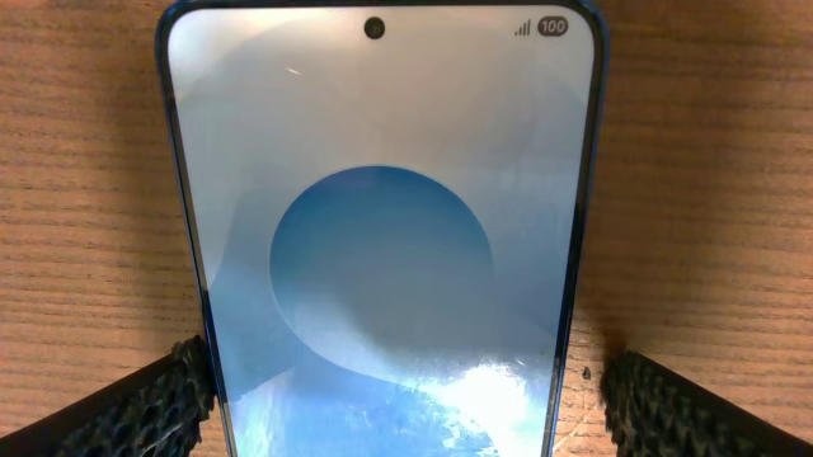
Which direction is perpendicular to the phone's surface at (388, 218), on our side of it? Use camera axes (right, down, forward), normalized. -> (-0.03, 0.33, -0.94)
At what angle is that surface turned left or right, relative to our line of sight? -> left by 5 deg
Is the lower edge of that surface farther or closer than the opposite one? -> farther
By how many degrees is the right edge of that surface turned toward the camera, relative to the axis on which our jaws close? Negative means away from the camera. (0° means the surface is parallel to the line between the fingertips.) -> 1
